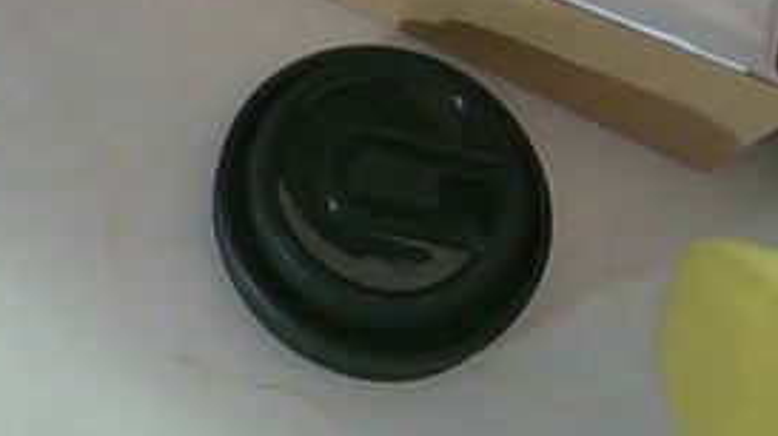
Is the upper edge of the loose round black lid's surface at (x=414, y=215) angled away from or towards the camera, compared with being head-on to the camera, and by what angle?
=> 19 deg away
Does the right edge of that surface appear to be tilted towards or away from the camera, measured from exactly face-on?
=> away
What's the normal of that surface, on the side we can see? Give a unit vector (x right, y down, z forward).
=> (0.12, -0.32, -0.94)
